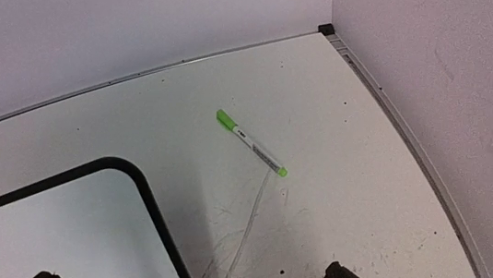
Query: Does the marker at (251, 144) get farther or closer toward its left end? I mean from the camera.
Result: farther
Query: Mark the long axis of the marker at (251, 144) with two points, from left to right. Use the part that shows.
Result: (216, 112) and (286, 175)
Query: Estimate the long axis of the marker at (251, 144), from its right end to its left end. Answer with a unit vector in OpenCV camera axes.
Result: x=-0.61, y=-0.55, z=0.57
